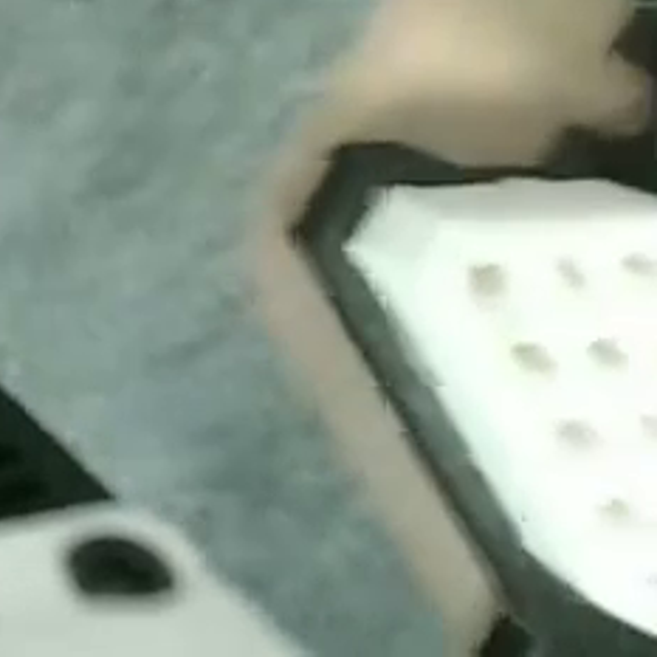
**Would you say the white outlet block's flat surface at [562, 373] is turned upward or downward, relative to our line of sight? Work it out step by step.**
Normal (right, down, forward): [0.35, 0.26, -0.90]
Result: down

